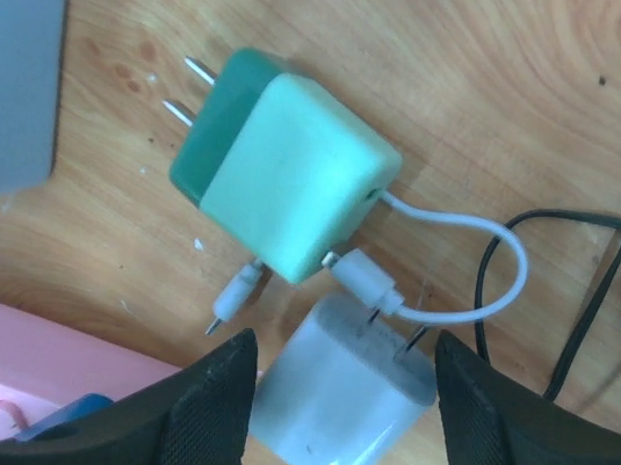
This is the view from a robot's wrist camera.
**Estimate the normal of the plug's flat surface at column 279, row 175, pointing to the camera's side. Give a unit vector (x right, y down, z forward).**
(-0.36, 0.20, -0.91)

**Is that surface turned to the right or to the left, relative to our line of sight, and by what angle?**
To the left by 25°.

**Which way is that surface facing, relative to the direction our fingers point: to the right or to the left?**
To the left.

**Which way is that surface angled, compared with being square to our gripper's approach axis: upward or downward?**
Upward.

